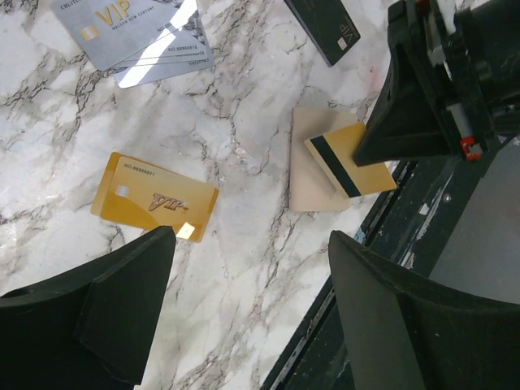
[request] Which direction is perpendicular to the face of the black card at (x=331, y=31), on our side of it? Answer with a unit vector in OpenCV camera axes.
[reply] (0.42, 0.11, -0.90)
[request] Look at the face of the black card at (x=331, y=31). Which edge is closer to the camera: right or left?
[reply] Left.
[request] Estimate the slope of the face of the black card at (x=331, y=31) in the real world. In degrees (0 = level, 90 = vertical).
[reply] 0 degrees.
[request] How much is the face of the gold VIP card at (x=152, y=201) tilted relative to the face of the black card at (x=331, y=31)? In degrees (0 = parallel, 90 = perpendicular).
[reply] 0 degrees.
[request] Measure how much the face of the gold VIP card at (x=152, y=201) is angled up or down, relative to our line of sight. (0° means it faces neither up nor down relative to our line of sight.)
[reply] 7 degrees down.
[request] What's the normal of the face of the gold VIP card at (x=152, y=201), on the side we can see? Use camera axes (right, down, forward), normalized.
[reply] (0.42, 0.11, -0.90)
